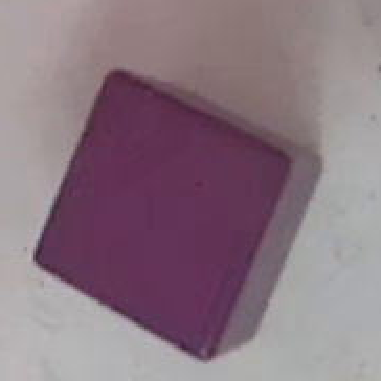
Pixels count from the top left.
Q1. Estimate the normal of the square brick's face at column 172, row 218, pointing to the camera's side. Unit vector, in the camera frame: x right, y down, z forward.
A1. x=-0.22, y=0.04, z=-0.97

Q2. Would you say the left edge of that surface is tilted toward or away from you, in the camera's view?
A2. away

